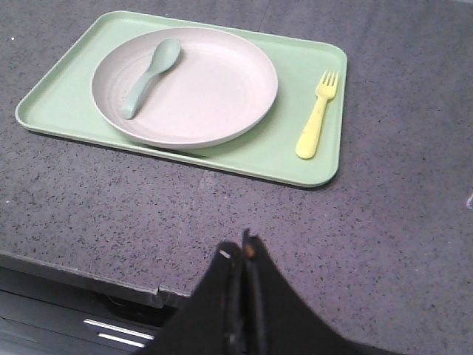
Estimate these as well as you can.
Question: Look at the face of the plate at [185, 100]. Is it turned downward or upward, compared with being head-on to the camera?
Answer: Upward

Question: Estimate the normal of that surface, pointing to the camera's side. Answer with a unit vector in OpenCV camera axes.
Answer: [0.05, -0.59, -0.80]

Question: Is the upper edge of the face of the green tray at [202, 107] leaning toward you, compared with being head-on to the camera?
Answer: No

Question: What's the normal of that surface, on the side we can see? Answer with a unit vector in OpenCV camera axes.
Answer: [0.04, -0.60, -0.80]

